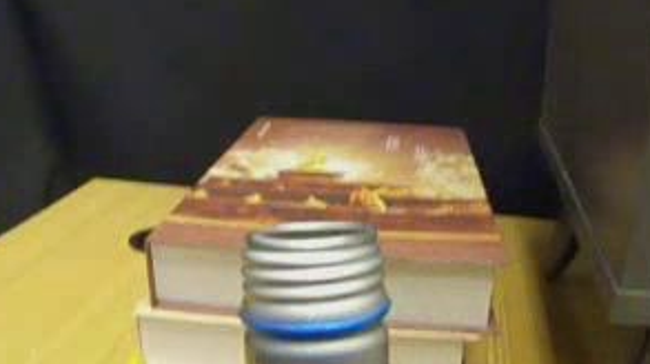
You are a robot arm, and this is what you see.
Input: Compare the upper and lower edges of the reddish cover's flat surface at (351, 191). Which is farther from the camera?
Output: The upper edge.
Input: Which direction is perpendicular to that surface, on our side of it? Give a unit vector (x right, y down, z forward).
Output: [0.04, -0.93, -0.38]
